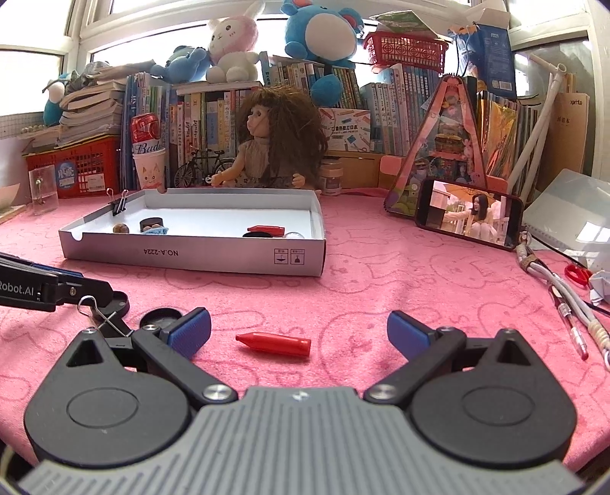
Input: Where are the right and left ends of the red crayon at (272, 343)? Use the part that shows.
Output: (310, 349) and (235, 337)
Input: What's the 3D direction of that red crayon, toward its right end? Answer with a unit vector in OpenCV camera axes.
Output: x=0.99, y=0.11, z=-0.11
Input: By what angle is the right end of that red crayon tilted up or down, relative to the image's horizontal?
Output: down by 9 degrees
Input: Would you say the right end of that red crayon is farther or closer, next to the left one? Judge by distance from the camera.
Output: closer
